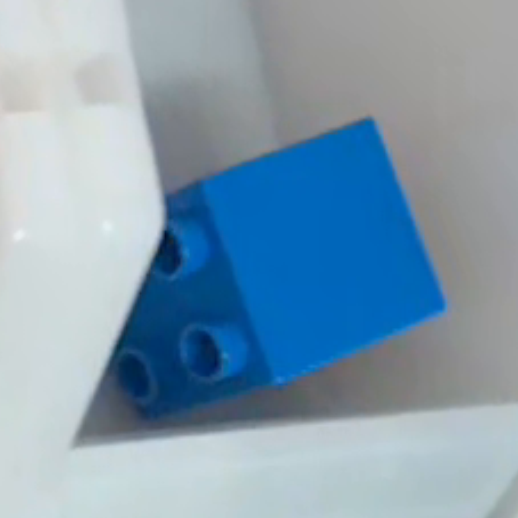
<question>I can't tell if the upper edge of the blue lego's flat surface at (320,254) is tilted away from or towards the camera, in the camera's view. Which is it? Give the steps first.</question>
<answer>Normal (right, down, forward): [0.64, -0.26, -0.72]
Result: away</answer>
